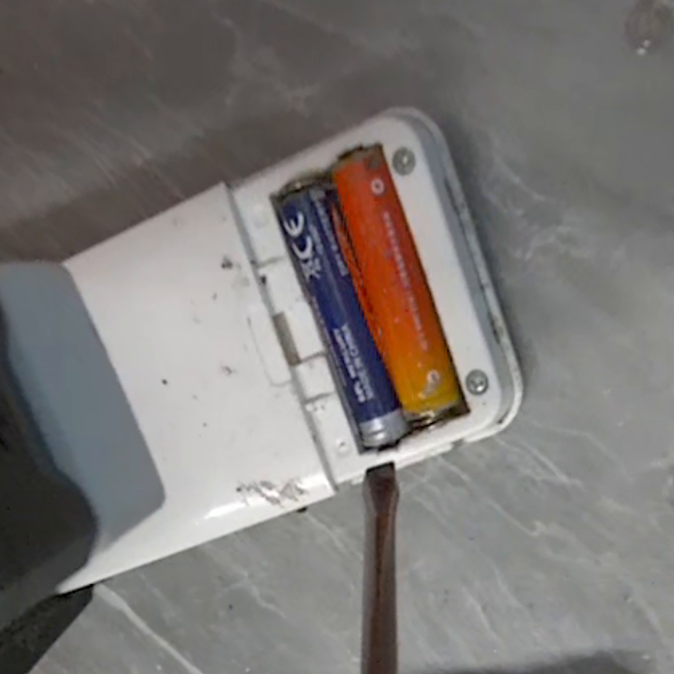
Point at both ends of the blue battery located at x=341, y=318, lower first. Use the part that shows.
x=386, y=447 and x=294, y=184
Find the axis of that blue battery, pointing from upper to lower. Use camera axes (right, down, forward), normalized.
[0.35, 0.94, -0.03]
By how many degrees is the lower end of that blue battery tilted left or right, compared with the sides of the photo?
right by 19°
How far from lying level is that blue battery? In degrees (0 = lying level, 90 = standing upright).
4°
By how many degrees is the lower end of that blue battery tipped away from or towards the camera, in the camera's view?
towards the camera by 2°
